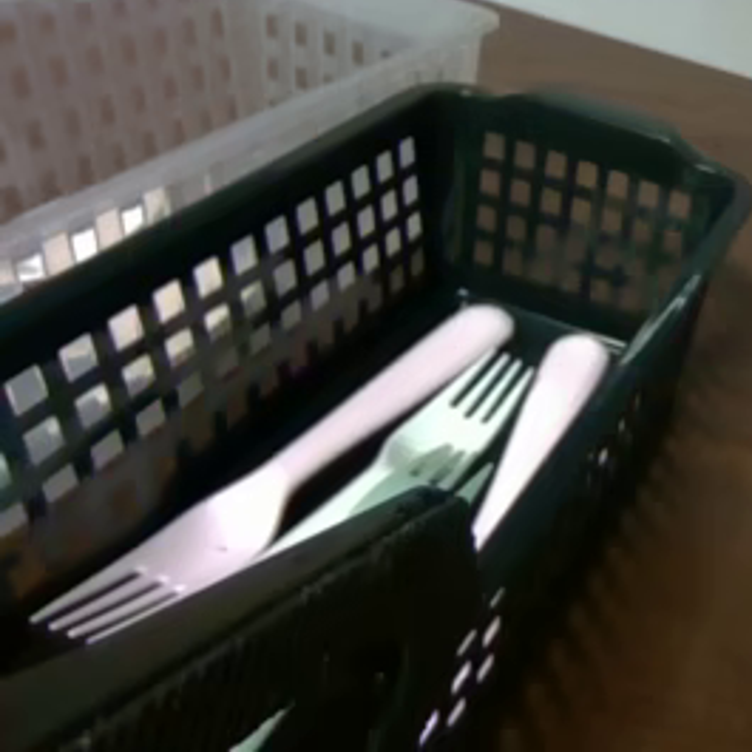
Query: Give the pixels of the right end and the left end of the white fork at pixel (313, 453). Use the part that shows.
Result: (499, 305) and (65, 649)
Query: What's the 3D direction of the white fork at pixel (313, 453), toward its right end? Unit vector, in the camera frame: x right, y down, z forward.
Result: (0.63, -0.54, 0.56)
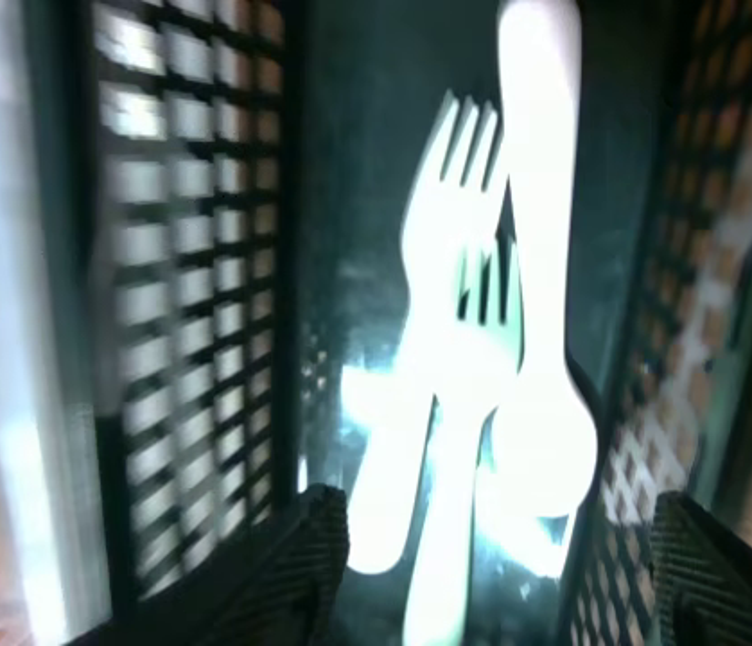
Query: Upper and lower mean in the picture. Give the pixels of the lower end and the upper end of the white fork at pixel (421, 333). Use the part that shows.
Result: (366, 573) and (475, 101)
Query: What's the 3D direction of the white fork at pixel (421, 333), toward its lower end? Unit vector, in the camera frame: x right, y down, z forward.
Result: (-0.19, 0.93, 0.33)
